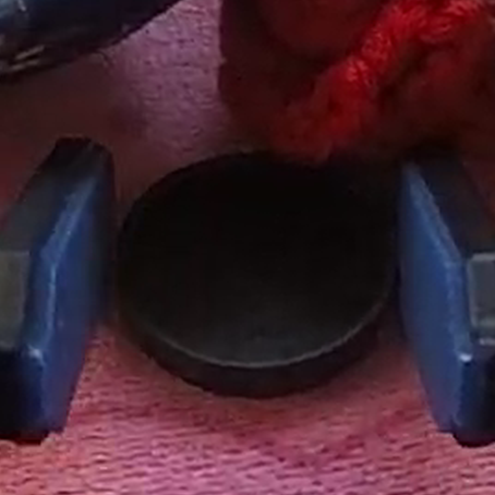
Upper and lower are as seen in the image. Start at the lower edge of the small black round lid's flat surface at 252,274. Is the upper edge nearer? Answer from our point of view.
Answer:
No.
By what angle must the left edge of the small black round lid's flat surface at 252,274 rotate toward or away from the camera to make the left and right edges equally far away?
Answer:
Turn it 2° toward the camera.
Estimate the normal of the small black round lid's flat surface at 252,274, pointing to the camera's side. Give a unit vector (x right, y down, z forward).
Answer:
(-0.03, -0.61, -0.79)
